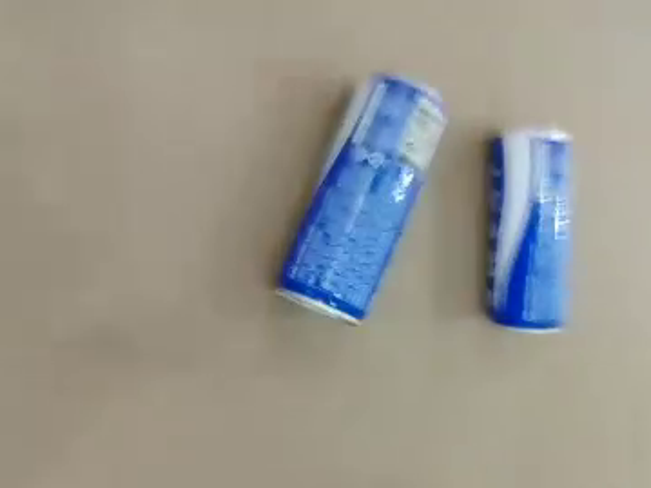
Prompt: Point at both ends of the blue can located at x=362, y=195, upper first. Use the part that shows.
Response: x=407, y=79 and x=318, y=311

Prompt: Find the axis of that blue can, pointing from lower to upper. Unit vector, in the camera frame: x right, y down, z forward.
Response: [0.35, -0.93, 0.14]

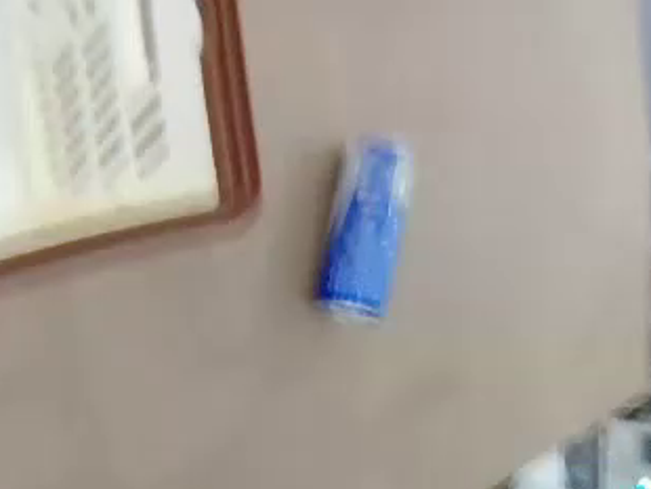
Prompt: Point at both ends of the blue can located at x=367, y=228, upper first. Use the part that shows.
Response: x=384, y=138 and x=351, y=319

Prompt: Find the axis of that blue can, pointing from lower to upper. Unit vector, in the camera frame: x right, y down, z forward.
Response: [0.17, -0.96, 0.22]

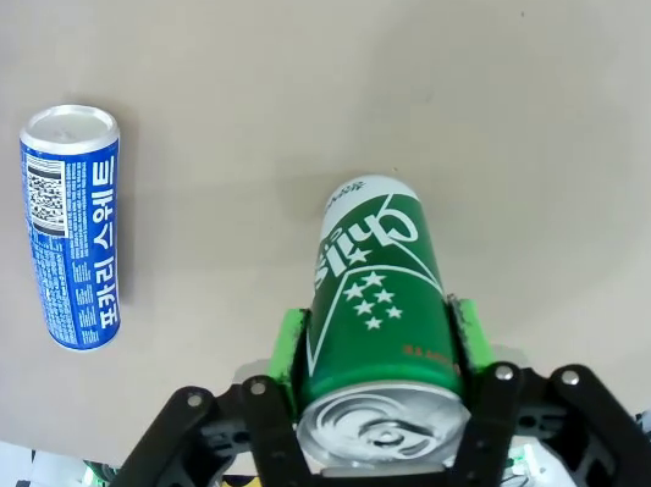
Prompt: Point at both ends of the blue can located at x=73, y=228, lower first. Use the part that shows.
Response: x=90, y=349 and x=72, y=105

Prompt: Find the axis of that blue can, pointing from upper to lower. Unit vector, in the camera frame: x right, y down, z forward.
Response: [-0.24, 0.81, 0.54]

